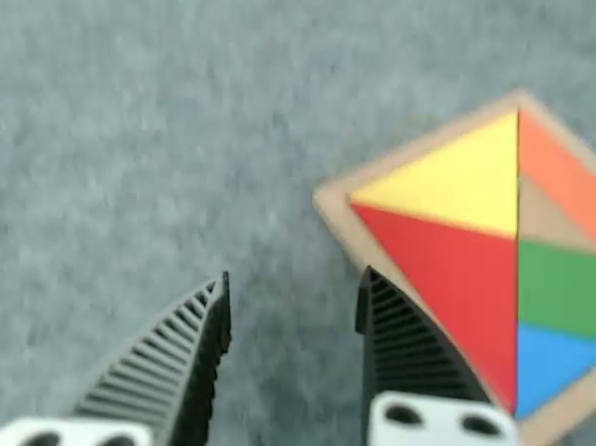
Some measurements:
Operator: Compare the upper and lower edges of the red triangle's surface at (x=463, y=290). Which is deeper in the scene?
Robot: the upper edge
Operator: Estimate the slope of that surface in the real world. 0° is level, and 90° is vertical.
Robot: 2 degrees
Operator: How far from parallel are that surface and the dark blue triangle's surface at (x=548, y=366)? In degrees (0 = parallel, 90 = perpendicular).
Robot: 1 degree
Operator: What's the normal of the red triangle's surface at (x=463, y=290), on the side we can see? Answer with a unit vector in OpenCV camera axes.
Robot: [0.06, -0.35, -0.93]
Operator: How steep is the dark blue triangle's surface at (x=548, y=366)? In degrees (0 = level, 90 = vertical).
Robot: 1 degree
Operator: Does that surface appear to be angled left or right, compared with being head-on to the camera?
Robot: right
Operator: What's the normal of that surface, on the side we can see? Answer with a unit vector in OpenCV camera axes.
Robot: [0.09, -0.35, -0.93]
